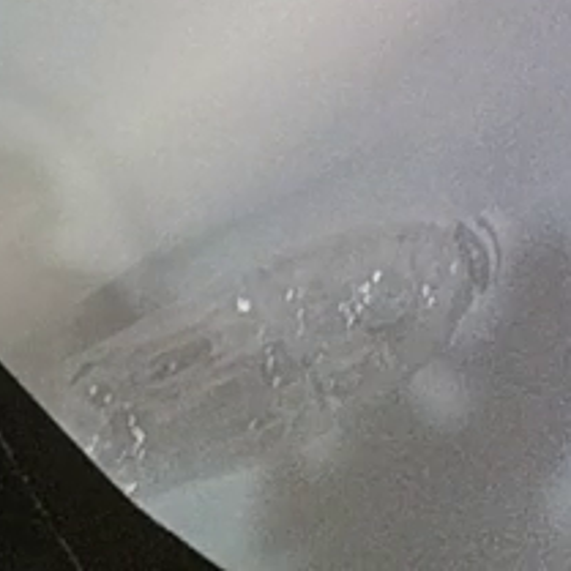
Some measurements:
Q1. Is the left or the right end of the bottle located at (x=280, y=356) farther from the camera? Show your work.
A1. Ends: left (x=52, y=443); right (x=499, y=243)
Axis, right to left (right, down, forward): [-0.87, 0.34, -0.37]
Result: right

